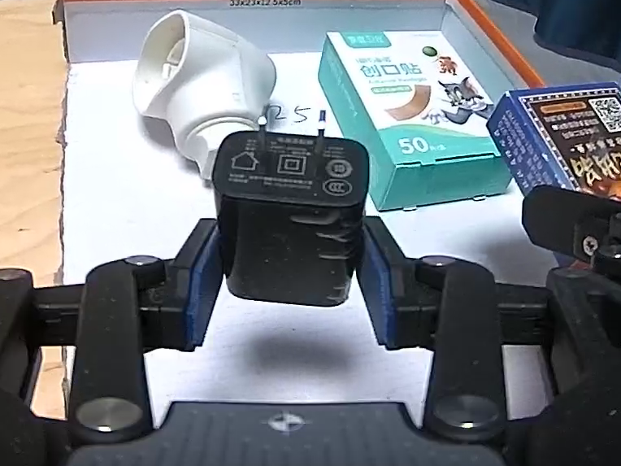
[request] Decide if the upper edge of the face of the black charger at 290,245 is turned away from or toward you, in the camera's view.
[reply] toward
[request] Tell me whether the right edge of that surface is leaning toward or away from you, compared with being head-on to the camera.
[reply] toward
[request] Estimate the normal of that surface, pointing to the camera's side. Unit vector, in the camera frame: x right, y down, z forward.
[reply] [-0.12, 0.71, -0.69]
